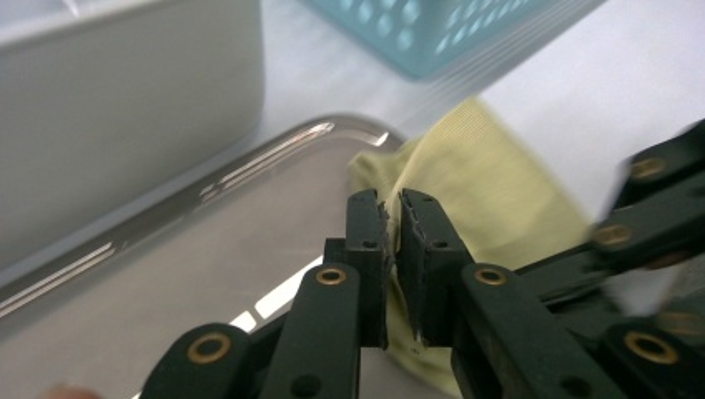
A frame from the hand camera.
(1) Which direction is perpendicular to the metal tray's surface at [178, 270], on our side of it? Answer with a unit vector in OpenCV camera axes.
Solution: [0.13, -0.50, -0.85]
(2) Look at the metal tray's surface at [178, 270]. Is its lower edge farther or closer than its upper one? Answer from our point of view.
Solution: Closer.
